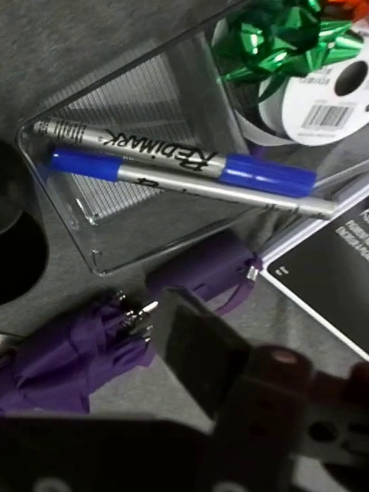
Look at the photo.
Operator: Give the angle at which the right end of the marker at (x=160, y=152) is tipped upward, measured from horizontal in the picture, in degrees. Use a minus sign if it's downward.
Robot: -14
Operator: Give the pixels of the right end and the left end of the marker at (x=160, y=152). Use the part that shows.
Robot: (x=311, y=189) and (x=34, y=122)
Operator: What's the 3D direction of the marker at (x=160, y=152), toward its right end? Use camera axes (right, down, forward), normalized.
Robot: x=0.94, y=0.32, z=0.08
